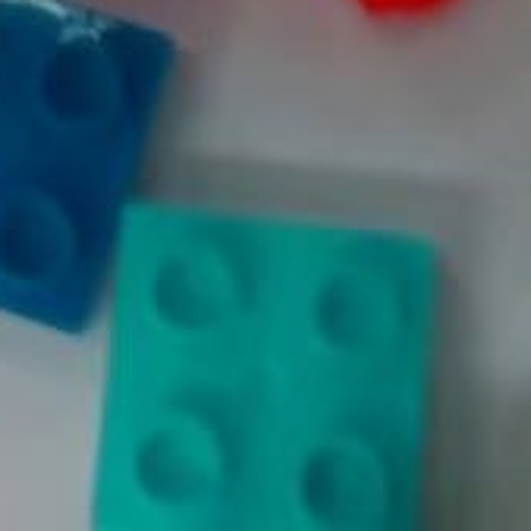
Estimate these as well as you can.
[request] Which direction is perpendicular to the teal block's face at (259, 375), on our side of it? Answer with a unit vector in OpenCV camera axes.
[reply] x=0.06, y=0.03, z=-1.00
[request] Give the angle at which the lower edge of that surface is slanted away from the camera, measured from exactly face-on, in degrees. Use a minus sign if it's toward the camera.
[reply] 5
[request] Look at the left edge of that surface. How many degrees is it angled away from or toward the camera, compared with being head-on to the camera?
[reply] toward the camera by 3°
